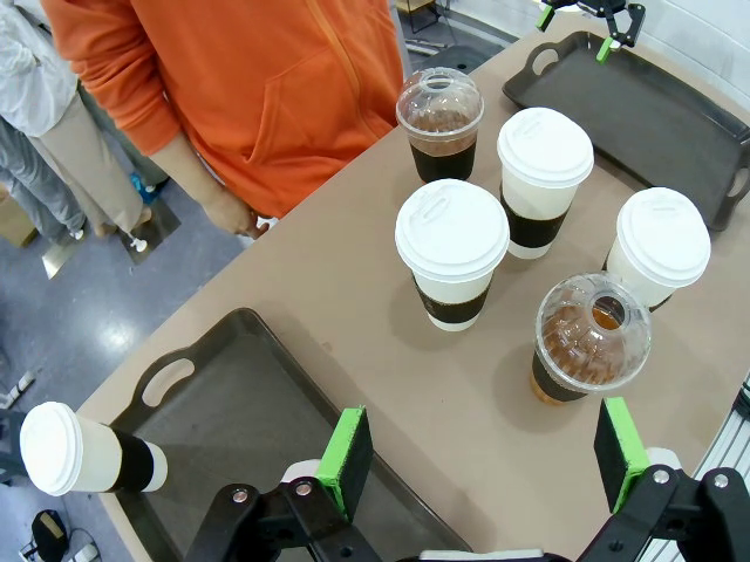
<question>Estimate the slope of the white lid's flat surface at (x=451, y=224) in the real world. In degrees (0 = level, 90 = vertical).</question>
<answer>3°</answer>
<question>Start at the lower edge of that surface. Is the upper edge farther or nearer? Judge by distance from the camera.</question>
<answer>farther</answer>
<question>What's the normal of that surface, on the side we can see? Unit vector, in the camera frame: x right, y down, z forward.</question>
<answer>x=-0.14, y=-0.39, z=-0.91</answer>
